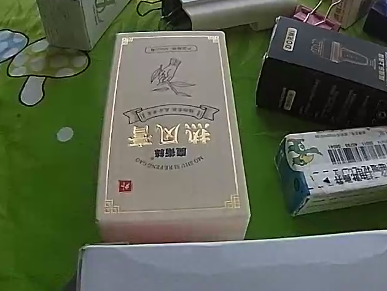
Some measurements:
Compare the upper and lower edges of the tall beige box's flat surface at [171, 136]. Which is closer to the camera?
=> lower
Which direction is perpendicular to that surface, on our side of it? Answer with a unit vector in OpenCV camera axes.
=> [0.01, -0.57, -0.82]
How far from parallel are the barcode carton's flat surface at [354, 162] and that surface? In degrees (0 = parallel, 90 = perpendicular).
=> 3 degrees
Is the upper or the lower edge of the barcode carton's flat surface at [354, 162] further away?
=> upper
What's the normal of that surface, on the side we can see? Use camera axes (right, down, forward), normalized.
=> [0.06, -0.54, -0.84]
